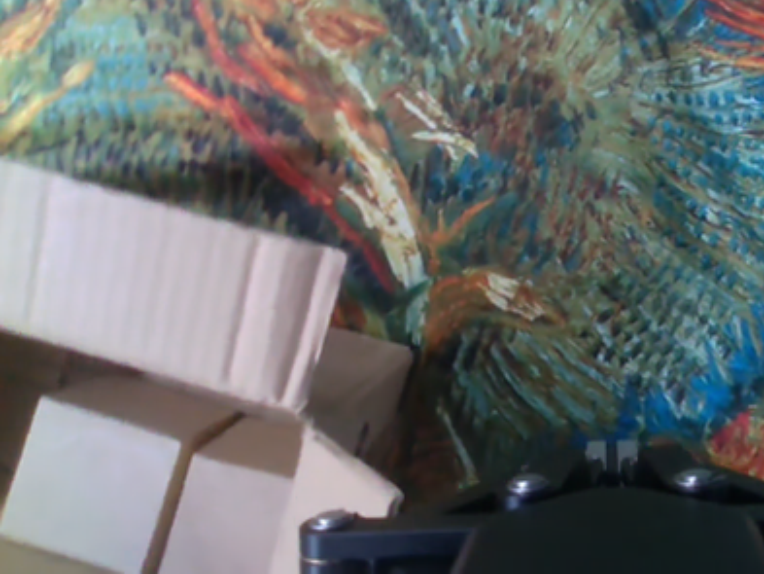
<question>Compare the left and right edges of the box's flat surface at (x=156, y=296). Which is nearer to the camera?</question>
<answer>The right edge</answer>
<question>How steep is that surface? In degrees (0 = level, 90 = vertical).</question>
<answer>13 deg</answer>
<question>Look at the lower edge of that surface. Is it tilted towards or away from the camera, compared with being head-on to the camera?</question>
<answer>Away from the camera</answer>
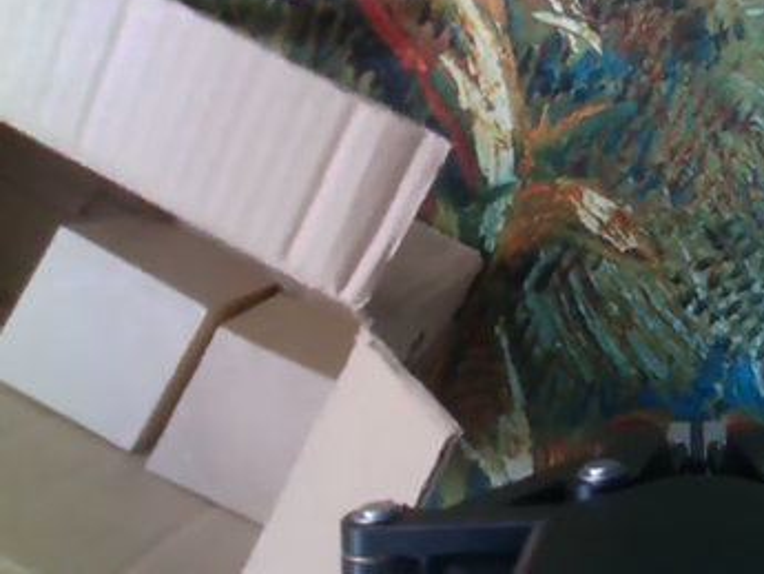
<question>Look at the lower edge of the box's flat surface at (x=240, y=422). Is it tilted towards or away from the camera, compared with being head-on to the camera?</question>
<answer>Away from the camera</answer>
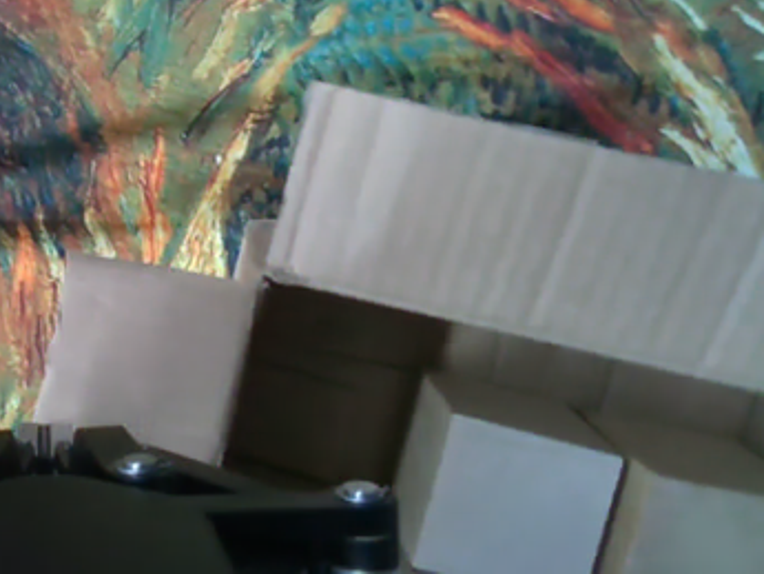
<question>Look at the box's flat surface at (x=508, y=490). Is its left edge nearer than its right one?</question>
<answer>Yes</answer>
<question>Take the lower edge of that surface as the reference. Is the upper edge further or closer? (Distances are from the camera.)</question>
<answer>Closer</answer>
